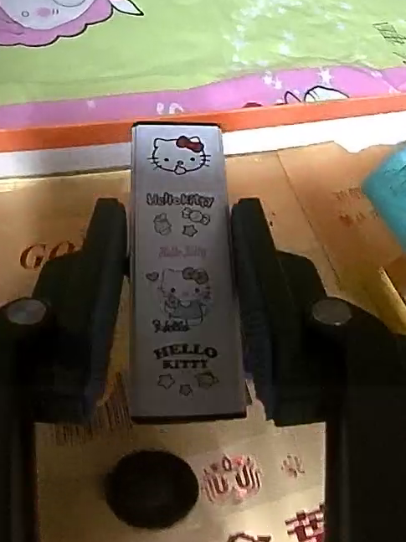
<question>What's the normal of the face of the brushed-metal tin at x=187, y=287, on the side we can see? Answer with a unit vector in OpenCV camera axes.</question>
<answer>[0.19, -0.28, -0.94]</answer>
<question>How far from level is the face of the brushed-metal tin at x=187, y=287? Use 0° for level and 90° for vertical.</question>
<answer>9°</answer>
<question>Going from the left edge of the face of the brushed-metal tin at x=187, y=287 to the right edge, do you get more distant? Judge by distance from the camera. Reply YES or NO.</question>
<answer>YES</answer>
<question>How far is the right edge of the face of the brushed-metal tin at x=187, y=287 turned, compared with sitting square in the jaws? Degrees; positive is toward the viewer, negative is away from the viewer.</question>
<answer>-8</answer>
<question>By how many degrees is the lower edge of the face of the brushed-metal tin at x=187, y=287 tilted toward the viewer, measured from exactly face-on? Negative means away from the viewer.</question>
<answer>15</answer>
